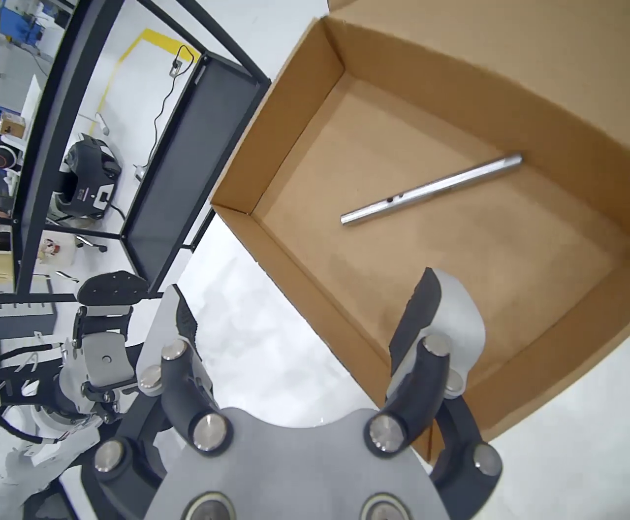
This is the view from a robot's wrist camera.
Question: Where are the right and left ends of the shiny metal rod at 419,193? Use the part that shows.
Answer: 522,158 and 340,221

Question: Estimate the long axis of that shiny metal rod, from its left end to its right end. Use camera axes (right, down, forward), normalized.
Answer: [0.86, -0.25, -0.45]

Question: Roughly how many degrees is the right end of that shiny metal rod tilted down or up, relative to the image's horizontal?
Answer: Up by 19 degrees.

